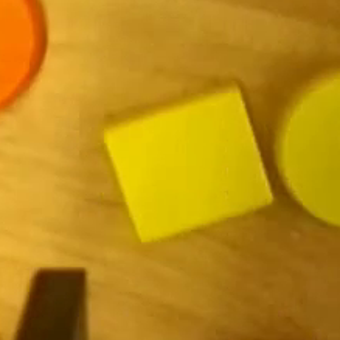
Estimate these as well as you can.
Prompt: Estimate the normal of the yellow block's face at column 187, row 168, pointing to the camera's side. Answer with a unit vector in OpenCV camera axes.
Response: x=0.03, y=0.25, z=-0.97

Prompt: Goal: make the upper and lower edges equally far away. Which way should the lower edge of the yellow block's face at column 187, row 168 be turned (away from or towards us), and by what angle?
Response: turn it towards us by 15 degrees

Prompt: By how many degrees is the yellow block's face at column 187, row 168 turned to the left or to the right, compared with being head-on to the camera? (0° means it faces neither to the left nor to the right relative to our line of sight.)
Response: right by 3 degrees

